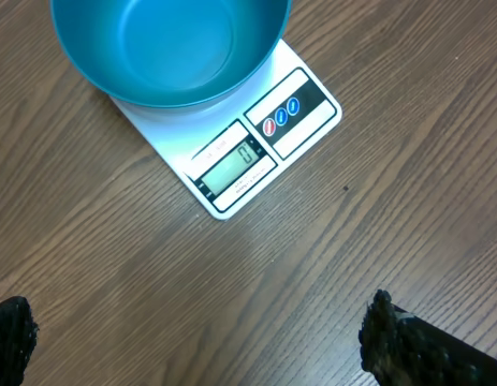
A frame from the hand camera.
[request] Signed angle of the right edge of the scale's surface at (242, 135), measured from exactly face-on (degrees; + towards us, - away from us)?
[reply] -7
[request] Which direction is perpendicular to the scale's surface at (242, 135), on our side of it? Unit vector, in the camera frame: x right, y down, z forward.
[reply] x=0.14, y=0.00, z=-0.99
